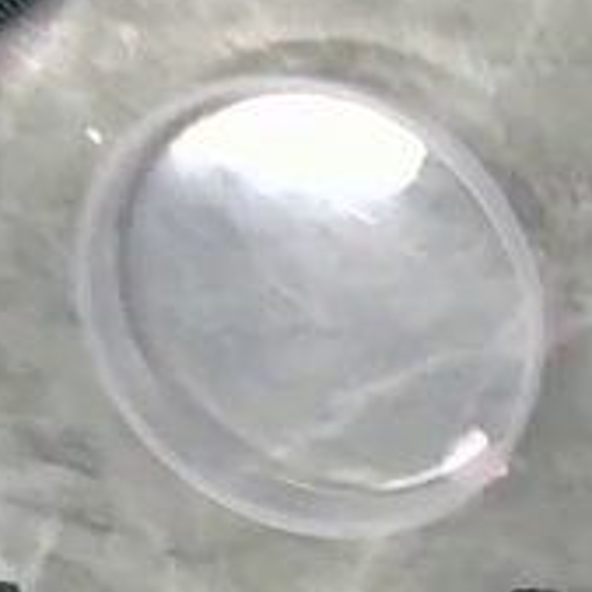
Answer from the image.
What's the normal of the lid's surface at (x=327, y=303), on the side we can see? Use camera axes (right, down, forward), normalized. (-0.36, 0.39, -0.85)
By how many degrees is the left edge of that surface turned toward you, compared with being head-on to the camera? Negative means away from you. -22
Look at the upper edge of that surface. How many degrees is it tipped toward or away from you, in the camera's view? 25° toward.
